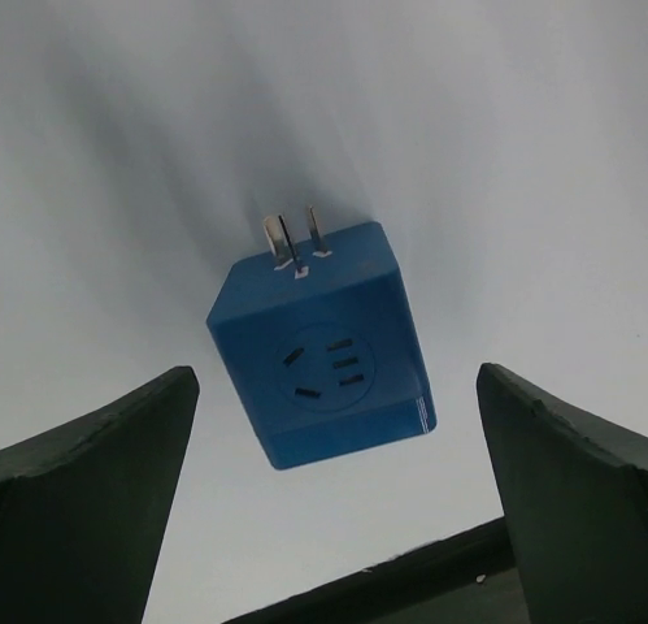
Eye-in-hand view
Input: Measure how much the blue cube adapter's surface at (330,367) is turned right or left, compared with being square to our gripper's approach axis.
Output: 0 deg
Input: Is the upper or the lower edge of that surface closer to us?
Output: Upper
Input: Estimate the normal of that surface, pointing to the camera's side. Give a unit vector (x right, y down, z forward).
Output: x=-0.02, y=0.39, z=-0.92
